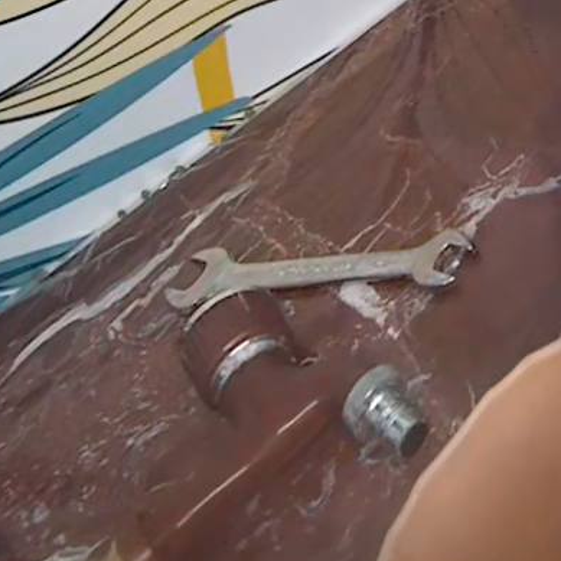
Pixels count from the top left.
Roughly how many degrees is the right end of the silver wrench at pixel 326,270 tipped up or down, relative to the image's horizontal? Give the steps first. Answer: Ends: right 473,260; left 162,282
Result: Up by 4°.
